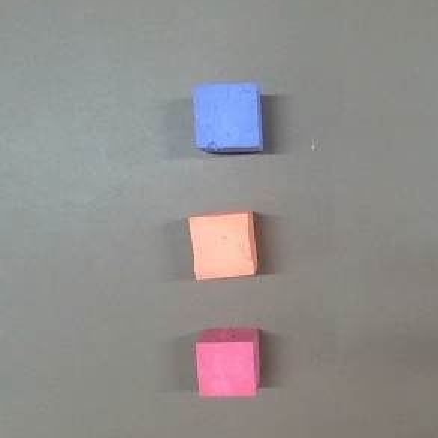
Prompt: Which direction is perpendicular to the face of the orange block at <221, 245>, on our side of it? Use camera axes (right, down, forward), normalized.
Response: [-0.09, 0.01, -1.00]

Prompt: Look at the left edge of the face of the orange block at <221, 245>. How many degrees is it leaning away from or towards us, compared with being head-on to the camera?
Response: away by 5°

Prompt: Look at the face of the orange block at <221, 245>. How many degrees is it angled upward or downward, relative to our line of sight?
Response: down by 3°

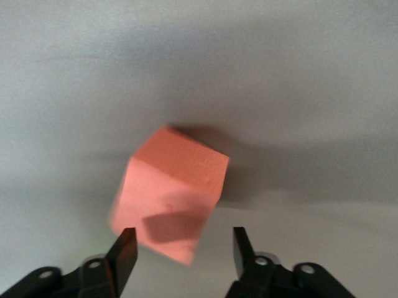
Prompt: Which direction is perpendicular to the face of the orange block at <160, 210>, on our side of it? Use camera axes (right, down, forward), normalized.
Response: [-0.31, 0.38, -0.87]

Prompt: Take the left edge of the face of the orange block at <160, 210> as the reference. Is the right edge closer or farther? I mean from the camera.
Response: closer

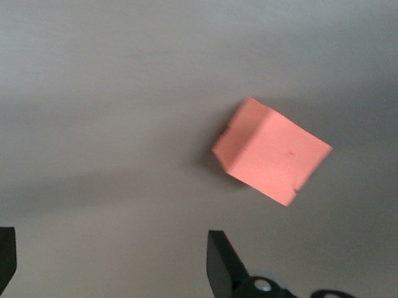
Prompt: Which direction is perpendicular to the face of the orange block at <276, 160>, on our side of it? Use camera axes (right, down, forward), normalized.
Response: [0.12, 0.29, -0.95]

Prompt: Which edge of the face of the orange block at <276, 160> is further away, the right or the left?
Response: right

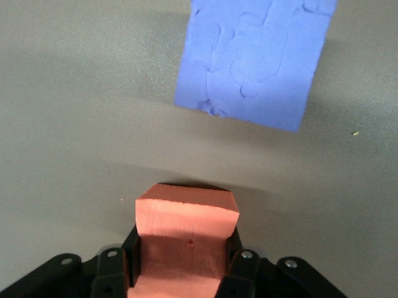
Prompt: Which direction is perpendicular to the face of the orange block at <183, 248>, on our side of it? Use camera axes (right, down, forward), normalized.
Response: [0.00, 0.03, -1.00]

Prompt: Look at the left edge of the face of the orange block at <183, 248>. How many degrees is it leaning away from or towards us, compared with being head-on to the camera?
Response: away by 4°

